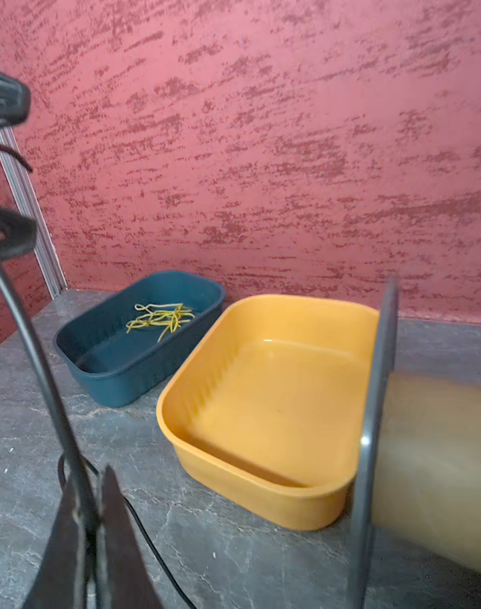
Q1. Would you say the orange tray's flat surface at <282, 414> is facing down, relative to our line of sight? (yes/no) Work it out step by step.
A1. Normal (right, down, forward): x=-0.11, y=-0.83, z=-0.54
Result: No

